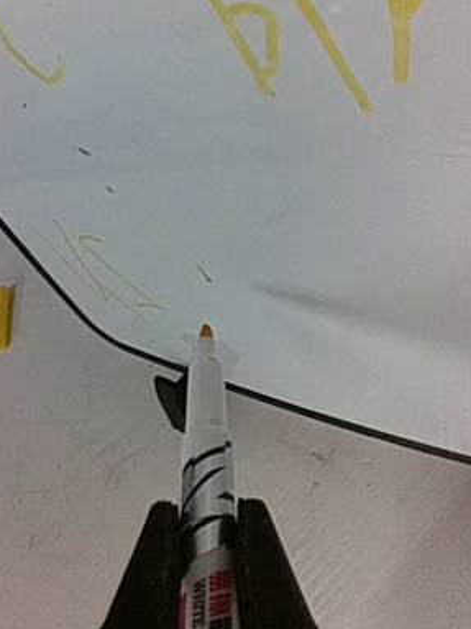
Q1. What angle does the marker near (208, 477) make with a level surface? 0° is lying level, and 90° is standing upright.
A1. 27 degrees

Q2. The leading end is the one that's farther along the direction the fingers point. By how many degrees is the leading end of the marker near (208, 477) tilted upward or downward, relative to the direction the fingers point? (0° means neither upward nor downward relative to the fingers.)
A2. down by 1 degree

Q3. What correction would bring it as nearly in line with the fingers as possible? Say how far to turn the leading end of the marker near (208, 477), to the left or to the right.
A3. turn it right by 1 degree

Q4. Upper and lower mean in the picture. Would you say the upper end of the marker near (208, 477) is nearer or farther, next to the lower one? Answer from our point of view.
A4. farther

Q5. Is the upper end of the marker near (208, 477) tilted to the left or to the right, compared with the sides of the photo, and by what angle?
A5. left by 1 degree

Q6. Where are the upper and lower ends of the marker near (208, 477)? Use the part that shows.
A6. (205, 325) and (211, 628)

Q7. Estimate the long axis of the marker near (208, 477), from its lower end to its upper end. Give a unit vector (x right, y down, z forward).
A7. x=-0.06, y=-0.55, z=0.83

